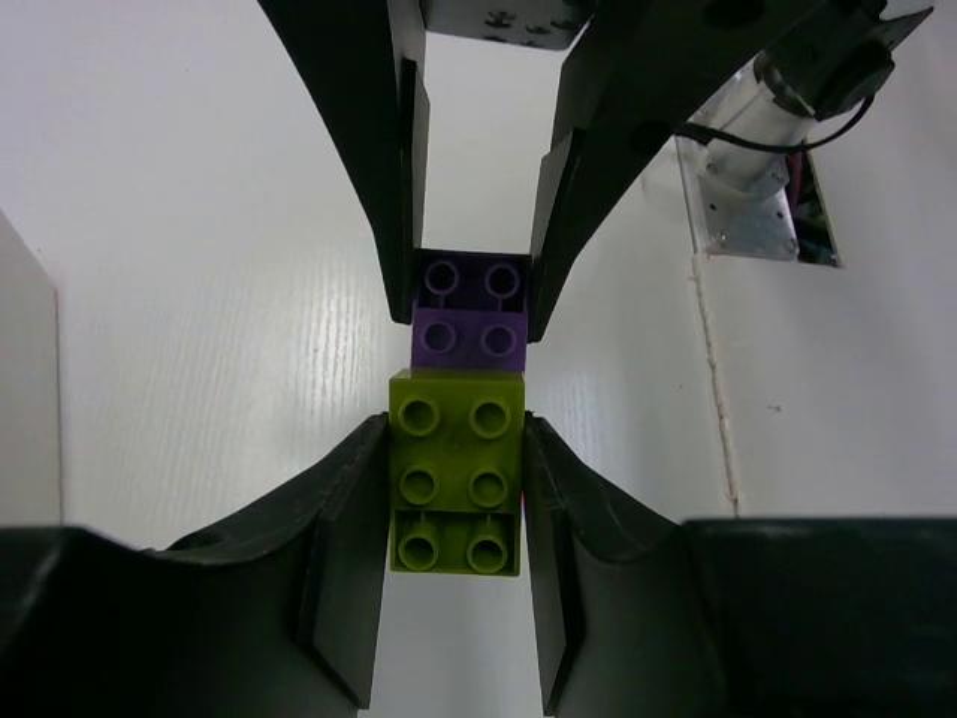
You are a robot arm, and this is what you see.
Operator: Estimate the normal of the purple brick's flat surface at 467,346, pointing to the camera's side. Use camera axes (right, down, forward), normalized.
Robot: x=-0.02, y=0.13, z=-0.99
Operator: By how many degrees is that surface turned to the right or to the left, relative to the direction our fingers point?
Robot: 1° left
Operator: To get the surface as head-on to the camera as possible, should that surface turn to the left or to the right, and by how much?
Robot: turn it 2° right
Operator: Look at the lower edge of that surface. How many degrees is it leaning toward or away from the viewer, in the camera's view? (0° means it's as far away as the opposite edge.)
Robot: 6° away
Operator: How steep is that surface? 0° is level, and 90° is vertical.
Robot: 31°
